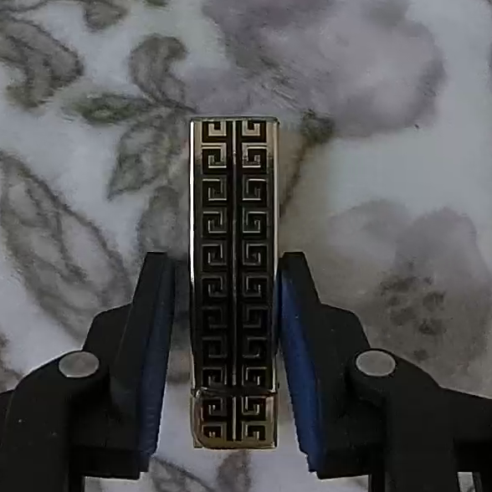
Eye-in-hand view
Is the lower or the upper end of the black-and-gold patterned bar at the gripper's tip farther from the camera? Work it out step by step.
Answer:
Ends: upper x=237, y=116; lower x=228, y=449
Axis, lower to upper (right, down, forward): (0.02, -1.00, -0.08)
Result: Lower
